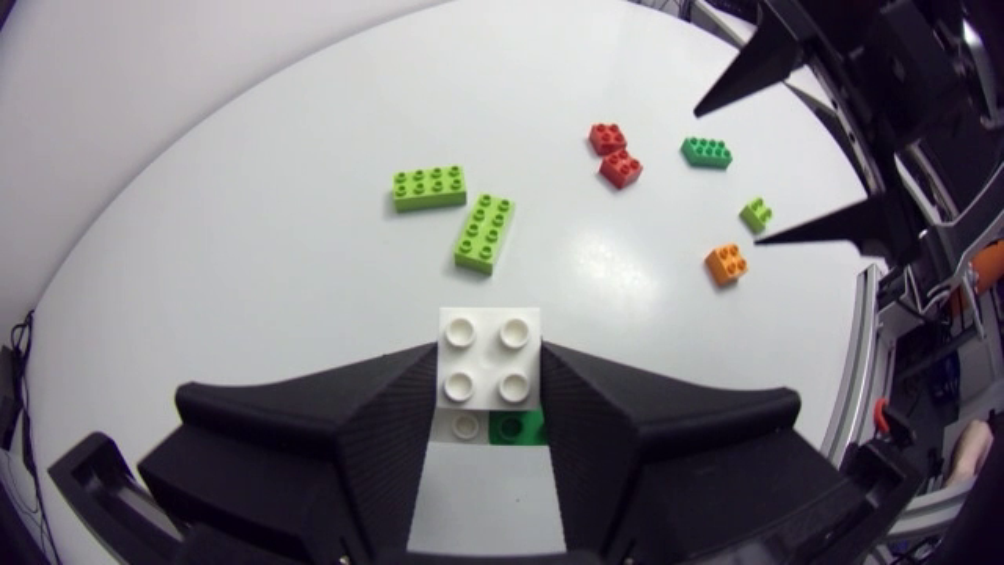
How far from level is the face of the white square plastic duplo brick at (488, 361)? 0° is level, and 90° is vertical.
16 degrees
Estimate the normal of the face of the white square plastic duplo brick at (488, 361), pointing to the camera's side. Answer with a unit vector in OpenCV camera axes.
[0.03, -0.17, -0.98]
